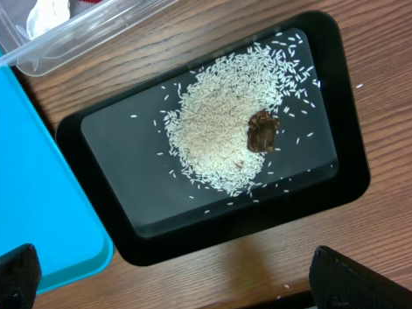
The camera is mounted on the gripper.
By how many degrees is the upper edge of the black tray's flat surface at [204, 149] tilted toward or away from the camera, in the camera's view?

Toward the camera by 19°.

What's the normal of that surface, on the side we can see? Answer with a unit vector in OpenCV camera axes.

[0.06, 0.34, -0.94]

